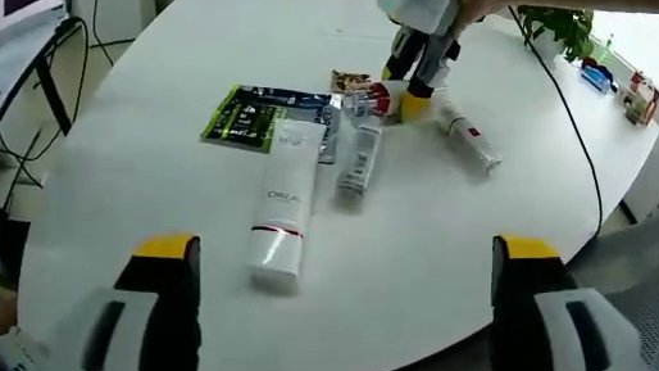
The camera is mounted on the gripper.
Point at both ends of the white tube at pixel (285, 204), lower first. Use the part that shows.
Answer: (269, 286) and (303, 121)
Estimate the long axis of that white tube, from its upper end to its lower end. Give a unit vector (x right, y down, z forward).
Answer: x=-0.05, y=0.75, z=-0.66
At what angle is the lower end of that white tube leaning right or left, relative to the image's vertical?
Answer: Left by 11°.
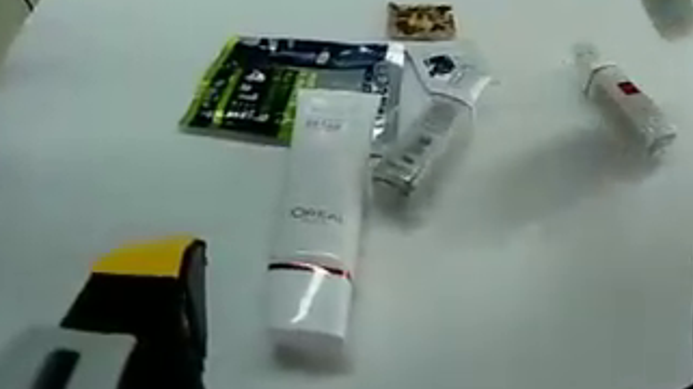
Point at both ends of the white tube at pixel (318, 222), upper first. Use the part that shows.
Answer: (339, 90) and (302, 353)
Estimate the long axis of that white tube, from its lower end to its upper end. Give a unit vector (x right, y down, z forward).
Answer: x=0.08, y=-0.75, z=0.66
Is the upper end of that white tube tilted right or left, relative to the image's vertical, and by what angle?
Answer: Right by 8°.
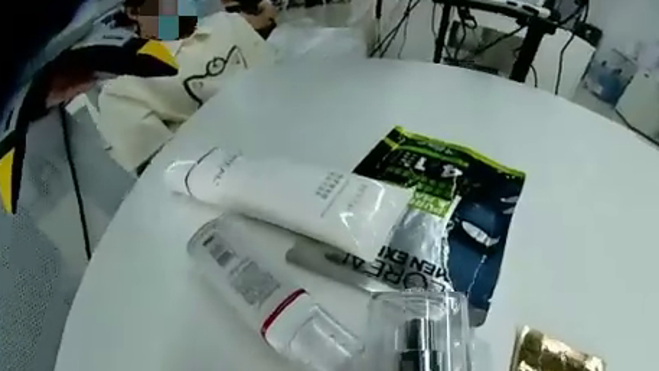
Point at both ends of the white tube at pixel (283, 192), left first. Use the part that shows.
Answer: (167, 169) and (399, 228)
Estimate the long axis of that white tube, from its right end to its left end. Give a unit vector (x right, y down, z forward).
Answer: x=-0.90, y=-0.29, z=0.32
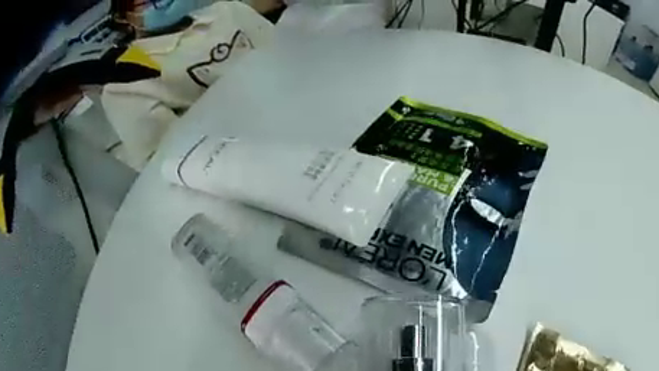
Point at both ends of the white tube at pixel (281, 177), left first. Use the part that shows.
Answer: (164, 159) and (398, 211)
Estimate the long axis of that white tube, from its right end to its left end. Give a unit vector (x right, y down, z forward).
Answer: x=-0.88, y=-0.27, z=0.40
